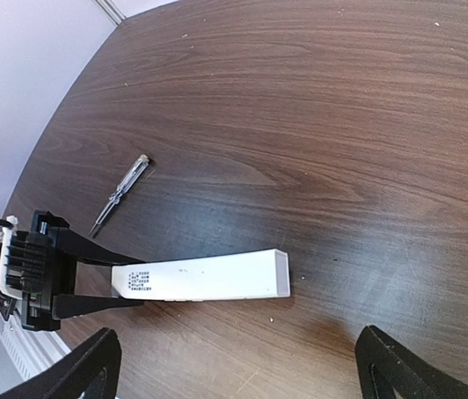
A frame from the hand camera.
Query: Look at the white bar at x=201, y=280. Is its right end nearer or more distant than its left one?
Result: Nearer
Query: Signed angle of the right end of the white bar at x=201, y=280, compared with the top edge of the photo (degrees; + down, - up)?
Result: -3
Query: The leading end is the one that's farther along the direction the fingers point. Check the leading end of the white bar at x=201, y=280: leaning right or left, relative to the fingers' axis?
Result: Left
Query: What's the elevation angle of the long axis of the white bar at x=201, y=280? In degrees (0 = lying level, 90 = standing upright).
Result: 5°
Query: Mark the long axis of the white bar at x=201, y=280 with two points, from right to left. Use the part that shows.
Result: x=289, y=272 and x=112, y=282
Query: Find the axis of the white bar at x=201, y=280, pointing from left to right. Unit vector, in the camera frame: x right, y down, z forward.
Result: x=0.88, y=-0.19, z=-0.43
